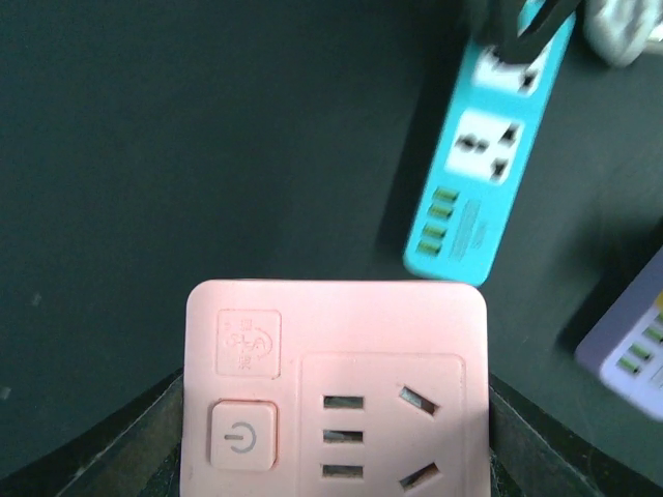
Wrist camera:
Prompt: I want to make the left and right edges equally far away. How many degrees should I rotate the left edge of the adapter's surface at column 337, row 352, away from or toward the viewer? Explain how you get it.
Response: Normal (right, down, forward): [-0.05, -0.09, -0.99]
Result: Turn it toward the viewer by 2 deg

